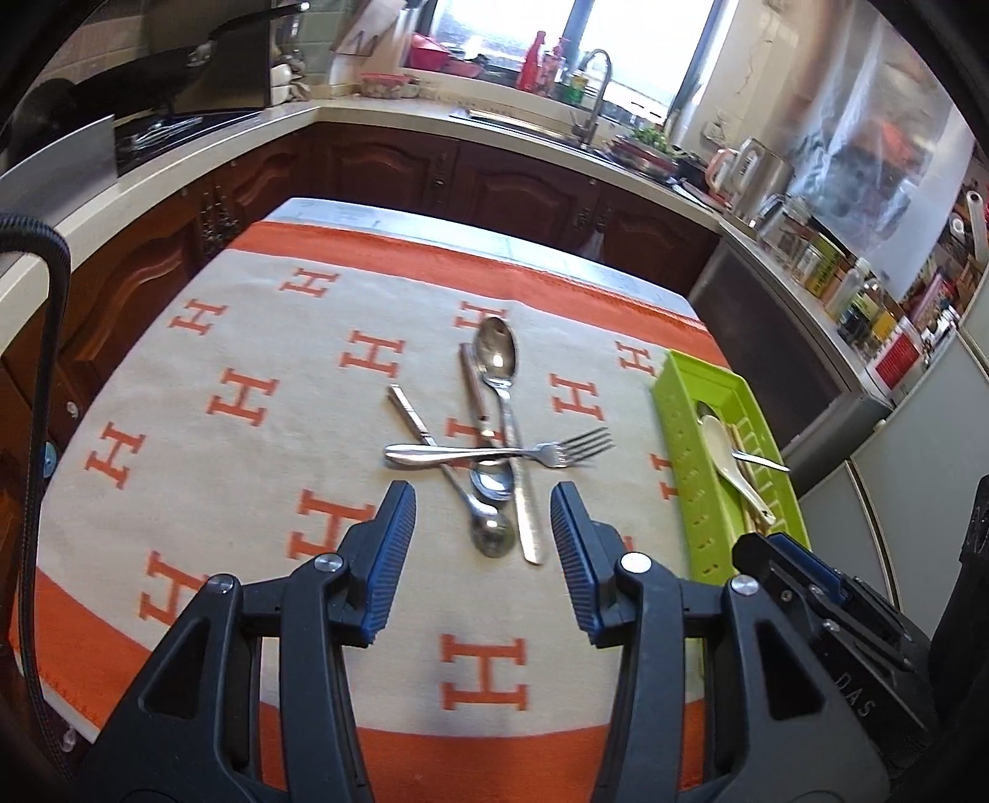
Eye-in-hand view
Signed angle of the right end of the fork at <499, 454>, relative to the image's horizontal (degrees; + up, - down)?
2
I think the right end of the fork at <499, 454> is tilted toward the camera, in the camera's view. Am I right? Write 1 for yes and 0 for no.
0
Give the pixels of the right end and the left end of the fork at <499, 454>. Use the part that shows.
<613, 449> and <384, 456>
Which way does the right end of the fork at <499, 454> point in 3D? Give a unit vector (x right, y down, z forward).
x=0.92, y=0.03, z=0.39
